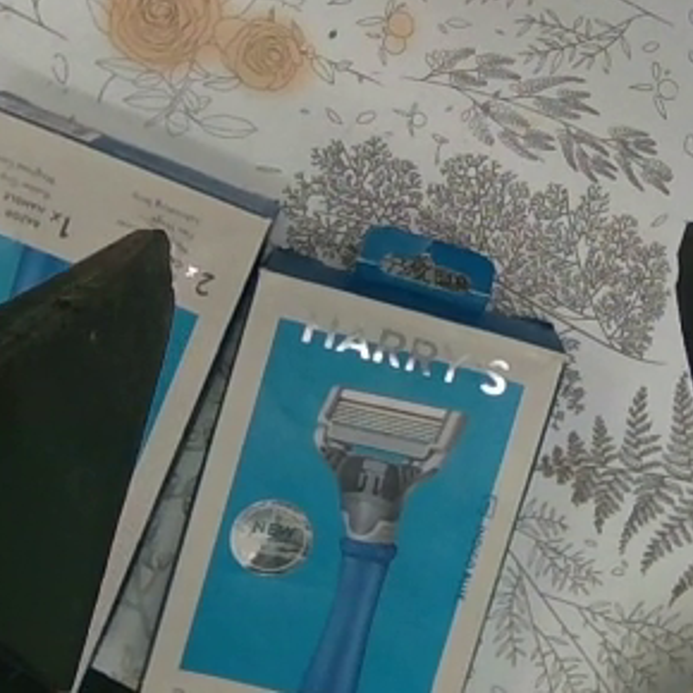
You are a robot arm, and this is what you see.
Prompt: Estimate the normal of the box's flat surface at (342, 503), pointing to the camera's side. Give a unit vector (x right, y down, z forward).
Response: [-0.04, 0.28, -0.96]

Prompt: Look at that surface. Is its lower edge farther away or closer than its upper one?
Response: Farther away.

